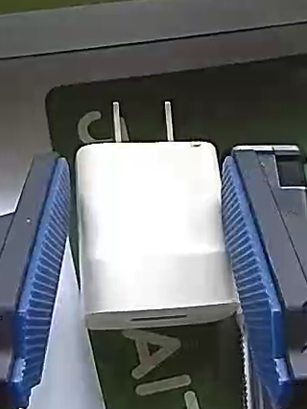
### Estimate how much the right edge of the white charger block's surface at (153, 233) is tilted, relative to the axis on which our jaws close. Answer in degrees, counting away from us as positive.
6

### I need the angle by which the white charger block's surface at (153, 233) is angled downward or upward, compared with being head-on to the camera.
up by 19 degrees

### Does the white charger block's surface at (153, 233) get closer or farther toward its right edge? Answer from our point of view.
farther

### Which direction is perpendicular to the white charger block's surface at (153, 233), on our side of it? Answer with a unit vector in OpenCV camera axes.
[0.14, -0.37, -0.92]

